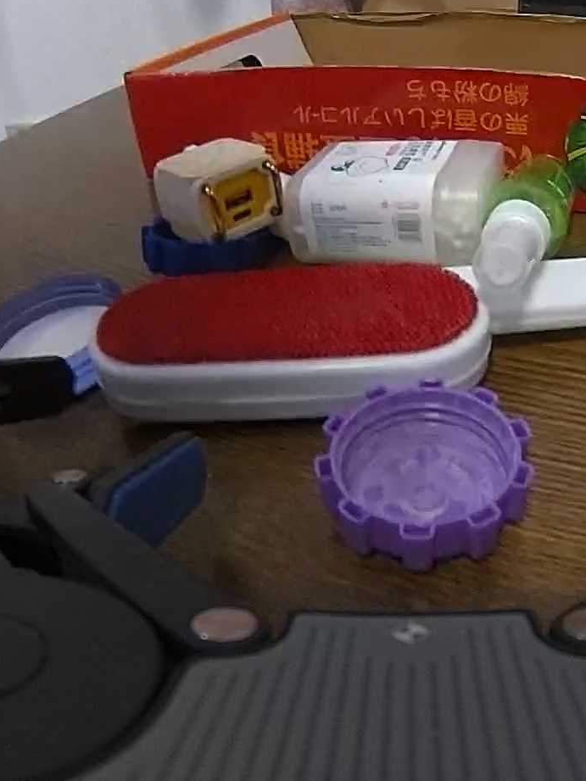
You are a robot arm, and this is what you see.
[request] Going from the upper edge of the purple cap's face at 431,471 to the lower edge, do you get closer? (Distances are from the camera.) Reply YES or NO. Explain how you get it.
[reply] Normal (right, down, forward): [-0.18, -0.73, -0.66]
Result: YES
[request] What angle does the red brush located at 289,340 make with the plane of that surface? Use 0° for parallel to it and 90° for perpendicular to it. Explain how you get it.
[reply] Ends: left 93,368; right 486,310
Axis, right to left (right, down, forward): [-0.98, 0.14, 0.13]
Other normal: [-0.18, -0.73, -0.66]
Result: 1 degree
